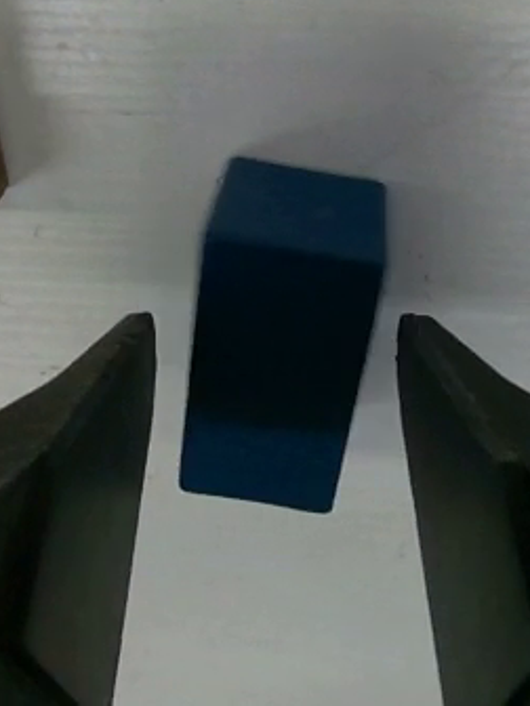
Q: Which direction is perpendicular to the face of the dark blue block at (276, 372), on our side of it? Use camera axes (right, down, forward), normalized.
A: [-0.03, 0.56, -0.83]
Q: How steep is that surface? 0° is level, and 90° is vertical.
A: 8 degrees
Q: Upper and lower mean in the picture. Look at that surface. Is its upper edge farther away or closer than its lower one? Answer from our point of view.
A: closer
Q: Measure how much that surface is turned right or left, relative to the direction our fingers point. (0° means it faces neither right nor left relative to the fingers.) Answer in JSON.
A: {"direction": "none", "degrees": 0}
